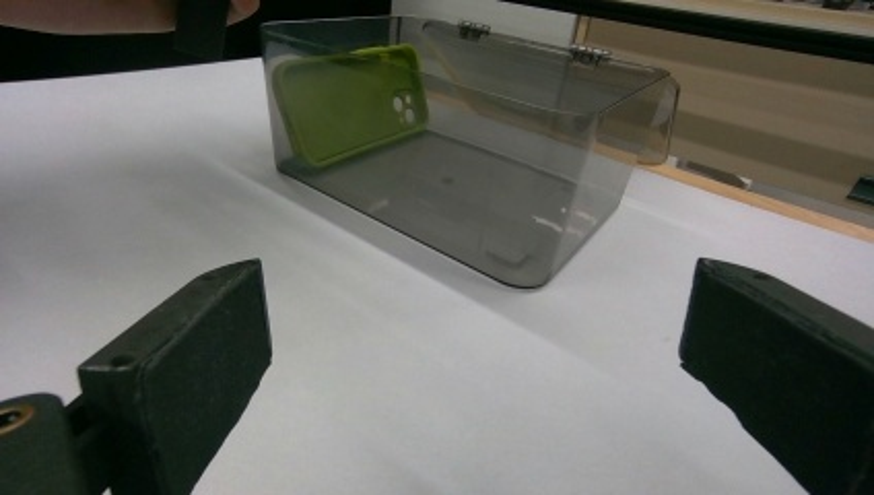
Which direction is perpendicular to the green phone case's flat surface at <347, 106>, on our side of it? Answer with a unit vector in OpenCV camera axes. [-0.59, 0.41, -0.70]
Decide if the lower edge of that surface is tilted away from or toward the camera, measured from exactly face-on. away from the camera
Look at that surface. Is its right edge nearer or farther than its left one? nearer
